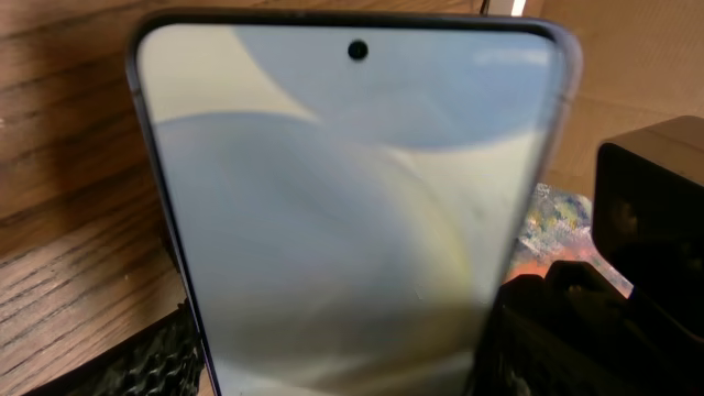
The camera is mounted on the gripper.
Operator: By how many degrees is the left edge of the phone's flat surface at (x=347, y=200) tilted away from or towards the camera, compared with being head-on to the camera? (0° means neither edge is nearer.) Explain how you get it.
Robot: Normal (right, down, forward): x=0.04, y=0.44, z=-0.90
Result: 2 degrees towards the camera
